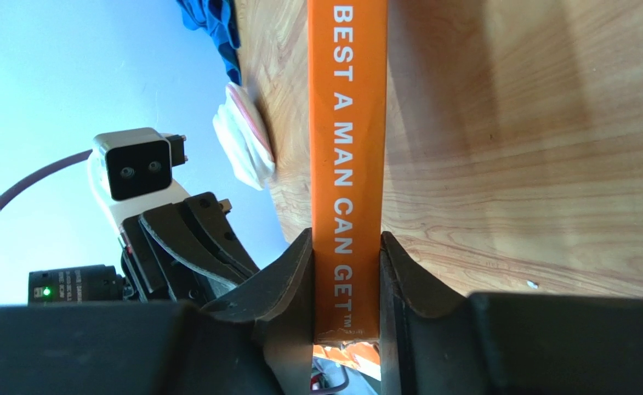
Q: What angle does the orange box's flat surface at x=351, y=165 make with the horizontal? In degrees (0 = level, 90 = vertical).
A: 71°
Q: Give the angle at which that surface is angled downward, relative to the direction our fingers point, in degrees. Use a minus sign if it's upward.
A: -40
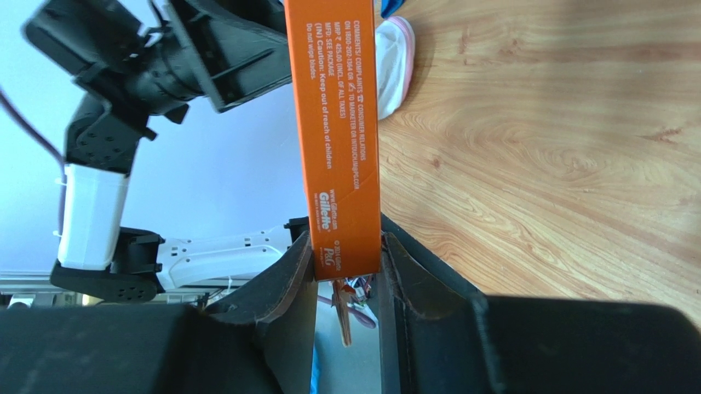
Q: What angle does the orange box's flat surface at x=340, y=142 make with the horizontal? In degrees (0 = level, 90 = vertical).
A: 72°
